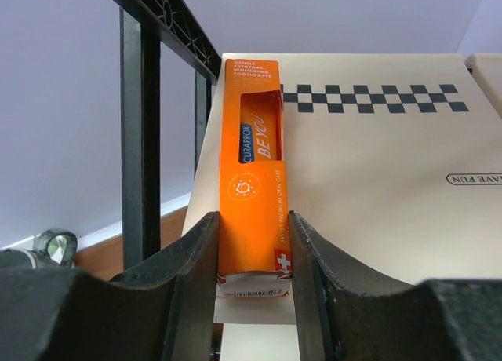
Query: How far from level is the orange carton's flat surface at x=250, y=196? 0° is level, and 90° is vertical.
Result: 4°
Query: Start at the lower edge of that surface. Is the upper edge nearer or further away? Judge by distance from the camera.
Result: further away
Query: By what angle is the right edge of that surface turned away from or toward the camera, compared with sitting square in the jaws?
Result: 1° away
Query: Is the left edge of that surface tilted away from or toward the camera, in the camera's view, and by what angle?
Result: 1° away
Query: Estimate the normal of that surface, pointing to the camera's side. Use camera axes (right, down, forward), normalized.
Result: (-0.01, -0.58, -0.82)
